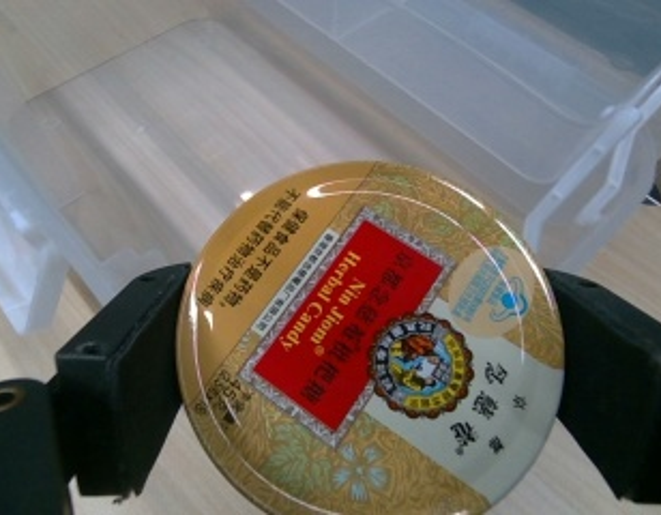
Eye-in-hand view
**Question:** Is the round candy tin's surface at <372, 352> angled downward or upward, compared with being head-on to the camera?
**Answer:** up

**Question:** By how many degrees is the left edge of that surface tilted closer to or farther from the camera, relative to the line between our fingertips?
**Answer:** 3 degrees farther

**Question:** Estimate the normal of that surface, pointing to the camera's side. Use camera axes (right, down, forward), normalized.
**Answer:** x=0.00, y=-0.35, z=-0.94

